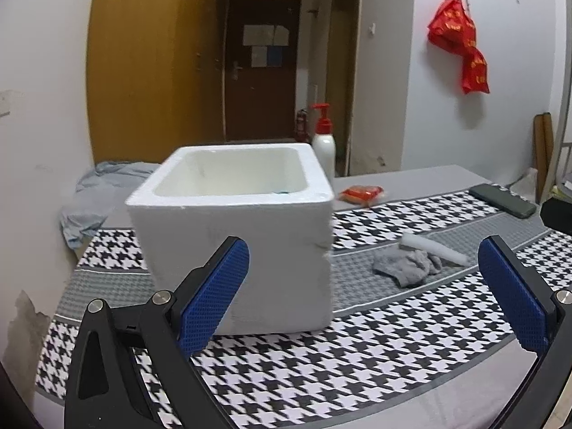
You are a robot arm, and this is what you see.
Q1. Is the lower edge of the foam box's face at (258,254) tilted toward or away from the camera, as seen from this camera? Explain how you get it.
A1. Normal (right, down, forward): [0.06, 0.49, -0.87]
Result: away

